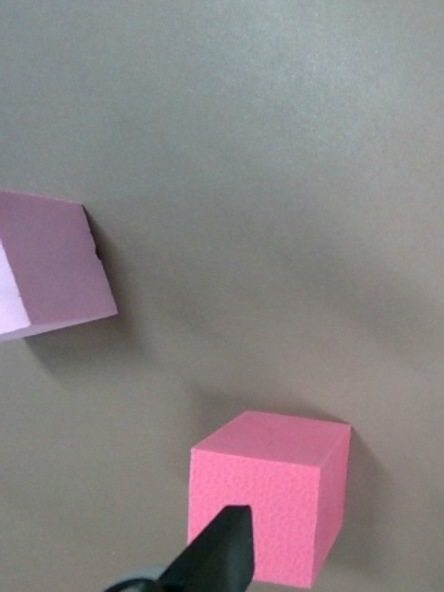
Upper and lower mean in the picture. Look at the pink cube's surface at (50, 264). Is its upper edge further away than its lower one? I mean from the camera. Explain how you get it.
Normal (right, down, forward): [0.87, -0.26, -0.42]
Result: yep
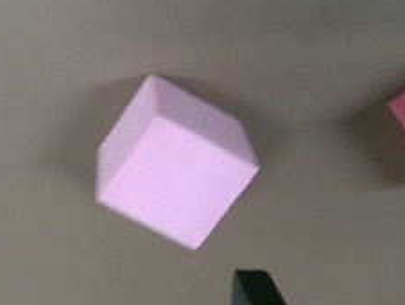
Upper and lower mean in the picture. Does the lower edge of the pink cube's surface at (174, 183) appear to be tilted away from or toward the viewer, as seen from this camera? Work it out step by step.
Normal (right, down, forward): [0.13, 0.44, -0.89]
Result: away from the viewer
